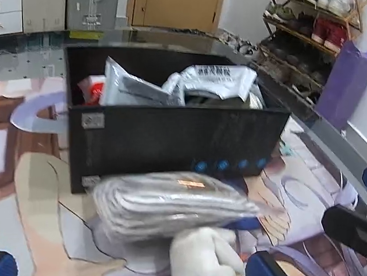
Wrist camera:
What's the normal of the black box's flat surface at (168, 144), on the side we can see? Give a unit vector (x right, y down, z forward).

(0.37, 0.60, -0.71)

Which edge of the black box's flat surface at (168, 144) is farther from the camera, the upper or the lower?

lower

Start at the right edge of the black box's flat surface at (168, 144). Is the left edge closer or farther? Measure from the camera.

closer

